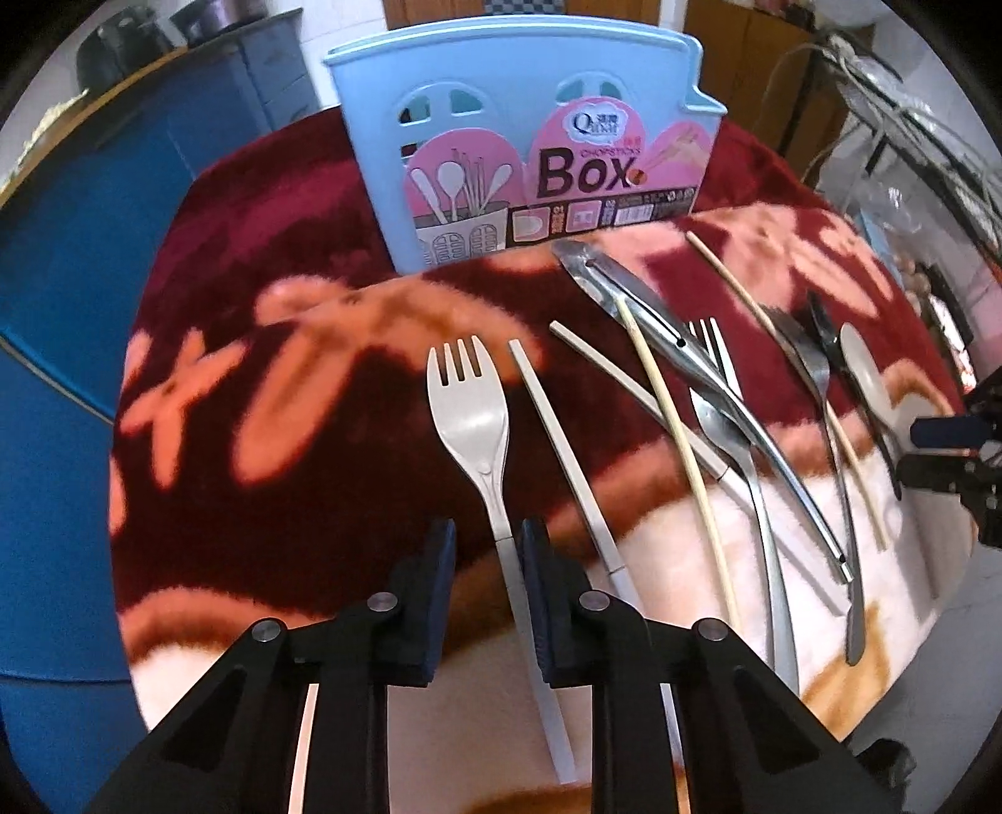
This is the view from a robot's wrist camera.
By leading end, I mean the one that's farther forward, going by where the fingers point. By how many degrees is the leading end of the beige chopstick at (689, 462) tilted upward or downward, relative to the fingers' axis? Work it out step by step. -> Ends: upper (616, 296); lower (737, 635)
Axis, lower to upper (right, down, forward): [-0.28, -0.90, 0.33]
Fingers: [-0.03, -0.21, 0.98]
Result: up by 57°
